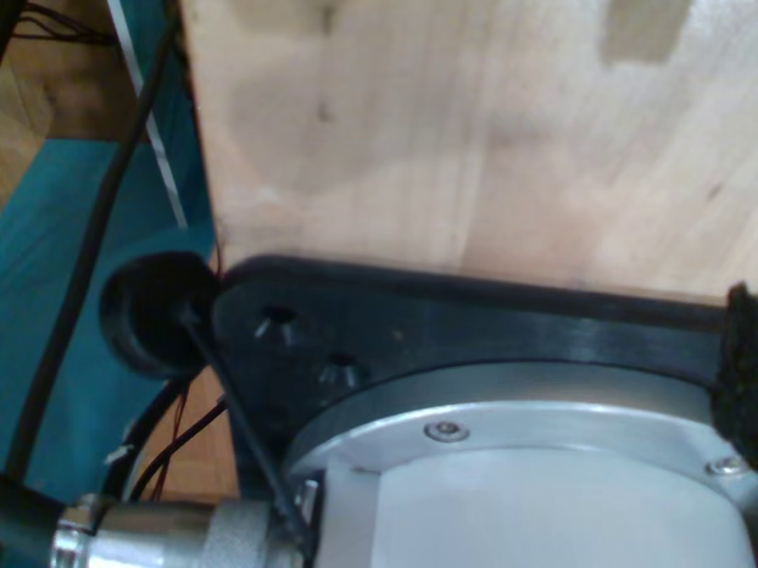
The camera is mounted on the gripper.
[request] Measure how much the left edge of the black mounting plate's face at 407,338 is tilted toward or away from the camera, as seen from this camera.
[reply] Away from the camera by 7°
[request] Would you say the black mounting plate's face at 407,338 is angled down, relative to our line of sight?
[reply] Yes
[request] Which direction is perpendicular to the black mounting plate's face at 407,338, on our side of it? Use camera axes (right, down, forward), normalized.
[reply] x=-0.10, y=0.74, z=-0.67
